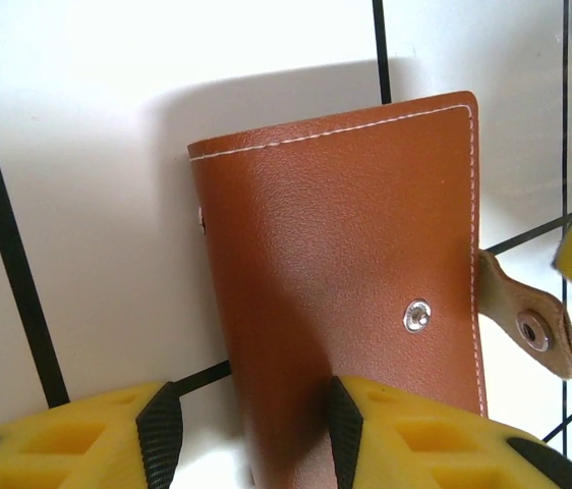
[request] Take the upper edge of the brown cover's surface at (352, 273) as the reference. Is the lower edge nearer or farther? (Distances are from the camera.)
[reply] Farther
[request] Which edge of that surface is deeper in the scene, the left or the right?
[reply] Right
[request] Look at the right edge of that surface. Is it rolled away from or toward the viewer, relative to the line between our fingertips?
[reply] Away
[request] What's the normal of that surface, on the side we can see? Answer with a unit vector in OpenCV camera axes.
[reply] (0.49, 0.17, -0.85)
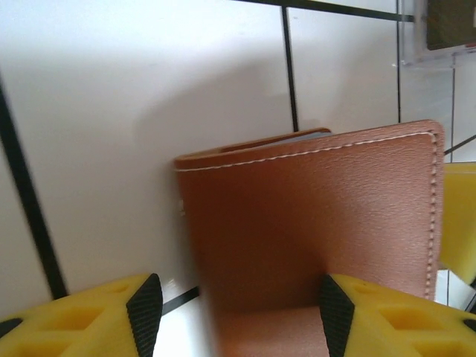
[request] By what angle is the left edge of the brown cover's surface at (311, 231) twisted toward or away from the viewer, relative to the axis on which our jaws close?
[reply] Toward by 2°
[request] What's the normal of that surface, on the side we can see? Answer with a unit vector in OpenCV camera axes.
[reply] (0.03, 0.29, -0.96)
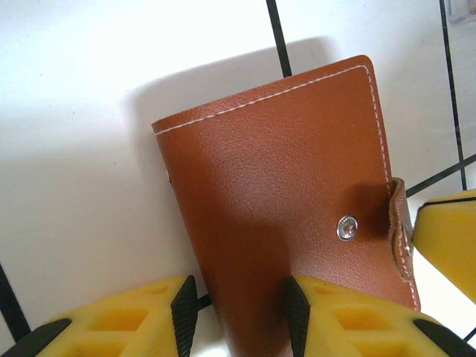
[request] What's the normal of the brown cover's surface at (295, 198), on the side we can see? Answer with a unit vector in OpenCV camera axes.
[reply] (0.38, 0.07, -0.92)
